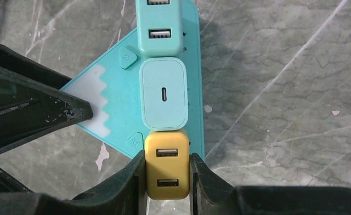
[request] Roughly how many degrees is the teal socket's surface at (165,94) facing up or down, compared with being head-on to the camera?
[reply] 3 degrees up.
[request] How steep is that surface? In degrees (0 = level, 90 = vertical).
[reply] 24 degrees.
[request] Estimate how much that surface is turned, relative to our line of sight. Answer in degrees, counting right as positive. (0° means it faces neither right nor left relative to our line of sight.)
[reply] -6
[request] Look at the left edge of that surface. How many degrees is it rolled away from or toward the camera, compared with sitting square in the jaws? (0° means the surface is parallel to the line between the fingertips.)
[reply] 2 degrees away from the camera.
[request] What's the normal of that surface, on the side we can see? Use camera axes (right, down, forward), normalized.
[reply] [-0.06, 0.01, -1.00]
